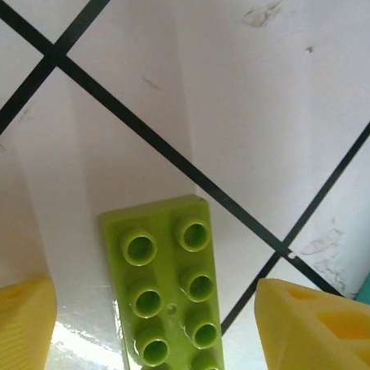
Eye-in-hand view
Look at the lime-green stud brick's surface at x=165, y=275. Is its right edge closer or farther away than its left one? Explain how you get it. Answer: Normal (right, down, forward): x=0.32, y=0.18, z=-0.93
Result: farther away
